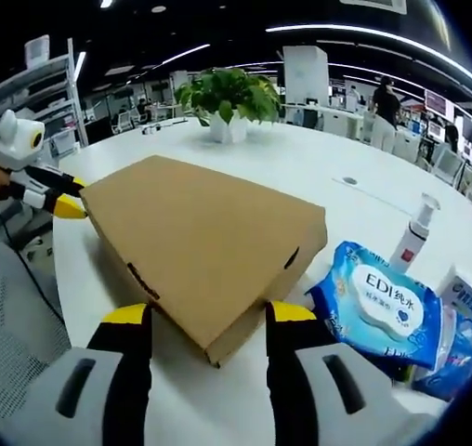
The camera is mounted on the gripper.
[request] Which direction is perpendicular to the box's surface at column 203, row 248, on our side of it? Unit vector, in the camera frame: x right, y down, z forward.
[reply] [-0.01, -0.77, -0.64]
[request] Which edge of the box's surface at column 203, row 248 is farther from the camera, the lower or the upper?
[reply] Upper
